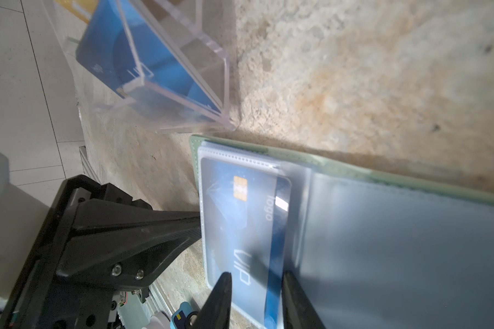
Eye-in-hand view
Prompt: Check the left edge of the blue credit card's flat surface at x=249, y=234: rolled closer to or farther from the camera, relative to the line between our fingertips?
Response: Farther from the camera

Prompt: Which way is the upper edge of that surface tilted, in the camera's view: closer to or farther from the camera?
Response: Closer to the camera

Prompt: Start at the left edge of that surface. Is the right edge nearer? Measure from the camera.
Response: Yes

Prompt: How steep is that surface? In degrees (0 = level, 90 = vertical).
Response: 6 deg

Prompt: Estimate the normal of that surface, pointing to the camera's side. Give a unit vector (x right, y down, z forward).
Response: [-0.60, 0.18, -0.78]

